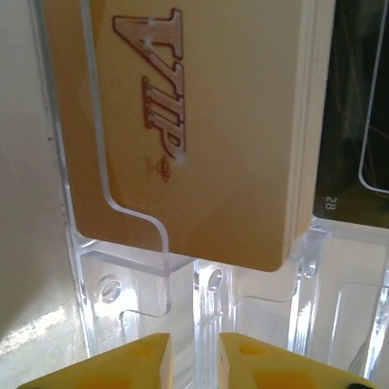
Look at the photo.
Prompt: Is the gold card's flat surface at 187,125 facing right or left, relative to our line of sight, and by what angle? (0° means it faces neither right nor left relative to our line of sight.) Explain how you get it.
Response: Normal (right, down, forward): (-0.38, 0.25, -0.89)
Result: 24° left

